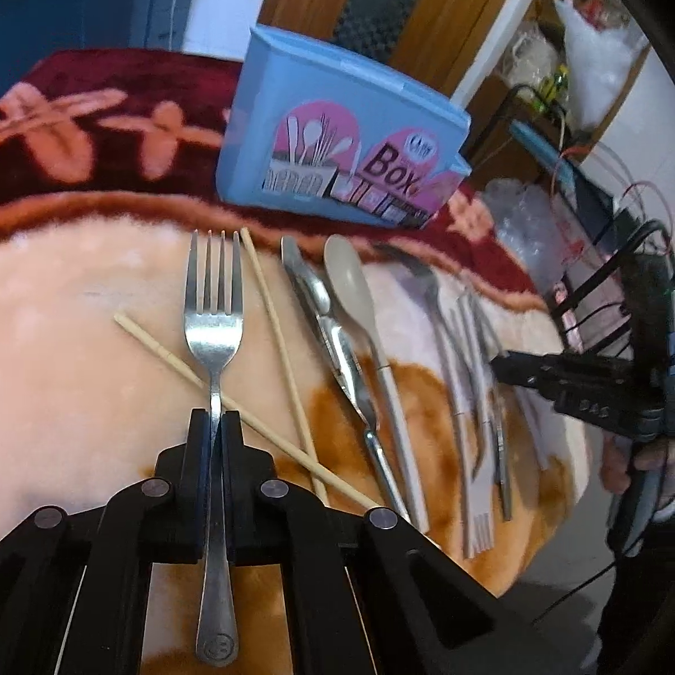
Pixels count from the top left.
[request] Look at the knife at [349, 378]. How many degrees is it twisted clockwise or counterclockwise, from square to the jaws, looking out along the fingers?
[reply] counterclockwise by 22 degrees
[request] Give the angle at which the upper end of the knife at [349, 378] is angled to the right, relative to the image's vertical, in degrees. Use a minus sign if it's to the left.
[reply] -22
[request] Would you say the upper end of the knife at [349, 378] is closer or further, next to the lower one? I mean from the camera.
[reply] further
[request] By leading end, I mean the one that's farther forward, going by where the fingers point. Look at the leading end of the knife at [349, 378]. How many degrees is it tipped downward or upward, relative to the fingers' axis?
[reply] upward by 51 degrees
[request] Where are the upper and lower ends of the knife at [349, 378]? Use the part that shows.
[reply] [283, 236] and [401, 524]
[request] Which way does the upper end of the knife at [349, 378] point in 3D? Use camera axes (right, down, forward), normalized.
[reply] (-0.40, -0.88, 0.24)
